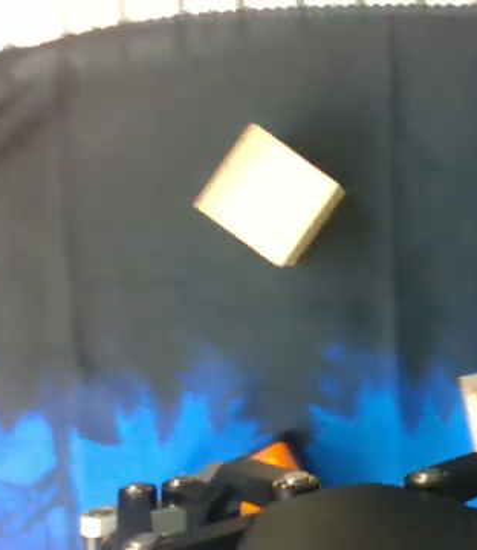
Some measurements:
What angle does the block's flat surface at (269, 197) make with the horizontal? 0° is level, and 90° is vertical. 0 deg.
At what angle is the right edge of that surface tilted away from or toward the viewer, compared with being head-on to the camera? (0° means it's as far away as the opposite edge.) 10 deg toward the viewer.
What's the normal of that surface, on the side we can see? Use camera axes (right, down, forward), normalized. (-0.22, 0.06, -0.97)
